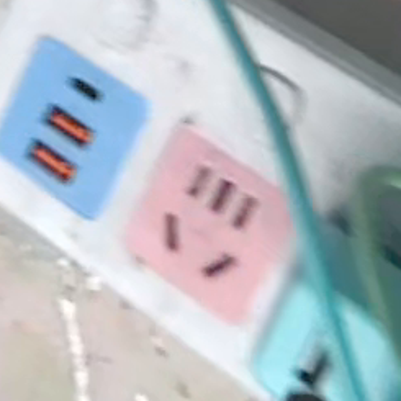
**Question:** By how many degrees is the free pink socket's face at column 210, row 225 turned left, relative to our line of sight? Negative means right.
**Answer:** 14

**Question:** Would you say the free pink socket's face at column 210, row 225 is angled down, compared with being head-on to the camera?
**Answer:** yes

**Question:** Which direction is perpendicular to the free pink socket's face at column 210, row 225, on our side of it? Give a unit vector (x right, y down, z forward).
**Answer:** x=-0.25, y=0.22, z=-0.94

